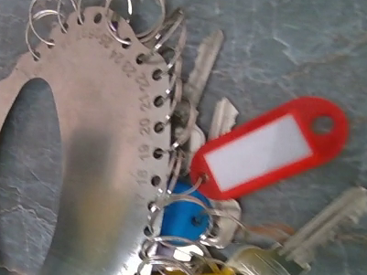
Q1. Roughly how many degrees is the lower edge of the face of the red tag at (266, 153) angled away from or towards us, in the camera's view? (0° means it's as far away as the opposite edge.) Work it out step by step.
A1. Normal (right, down, forward): x=-0.26, y=-0.09, z=-0.96
Result: towards us by 3°

